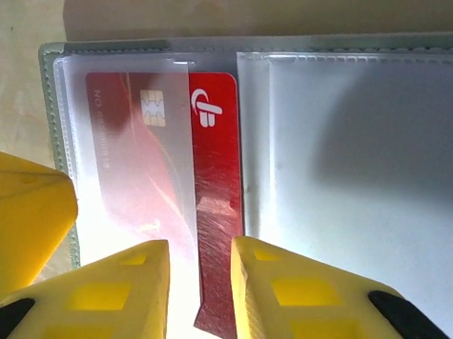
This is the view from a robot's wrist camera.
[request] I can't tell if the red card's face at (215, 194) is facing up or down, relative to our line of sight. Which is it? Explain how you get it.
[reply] Normal (right, down, forward): (-0.47, 0.35, -0.81)
Result: down
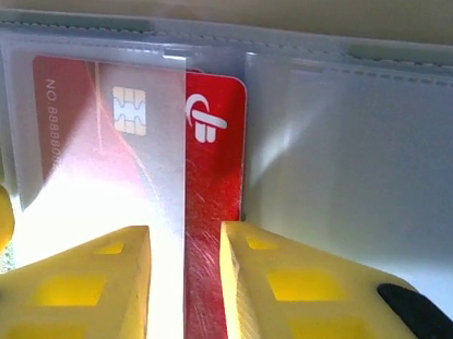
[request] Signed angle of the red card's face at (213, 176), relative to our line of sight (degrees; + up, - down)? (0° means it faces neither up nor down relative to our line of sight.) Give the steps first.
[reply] Normal (right, down, forward): (-0.33, 0.45, -0.83)
Result: -30
